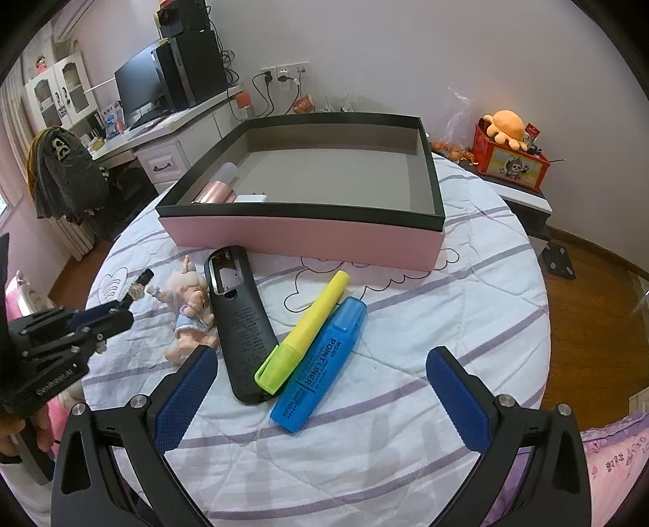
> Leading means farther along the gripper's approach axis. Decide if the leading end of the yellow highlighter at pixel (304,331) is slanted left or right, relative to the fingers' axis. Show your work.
Ends: upper (346,272); lower (262,389)
Axis, lower to upper (right, down, forward): [0.50, -0.63, 0.59]
Fingers: [-0.02, -0.20, 0.98]
Result: right
